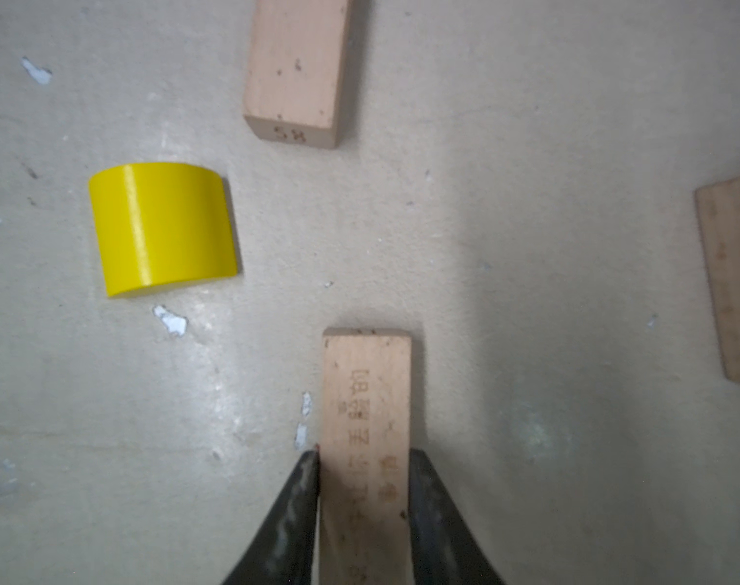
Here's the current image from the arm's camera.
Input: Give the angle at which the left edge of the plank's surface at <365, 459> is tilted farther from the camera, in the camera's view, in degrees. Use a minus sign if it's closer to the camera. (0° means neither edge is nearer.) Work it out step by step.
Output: Normal (right, down, forward): [0.04, -0.02, -1.00]
Result: -2
